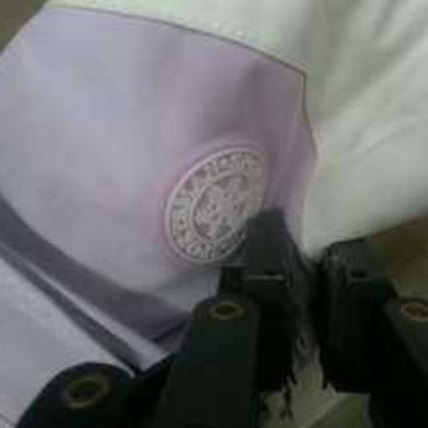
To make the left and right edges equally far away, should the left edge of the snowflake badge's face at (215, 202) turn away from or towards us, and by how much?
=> Turn it away from us by 24 degrees.
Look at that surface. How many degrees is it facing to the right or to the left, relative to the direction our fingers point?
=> Right by 27 degrees.
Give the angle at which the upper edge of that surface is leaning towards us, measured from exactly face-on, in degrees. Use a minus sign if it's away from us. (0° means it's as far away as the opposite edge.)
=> 26
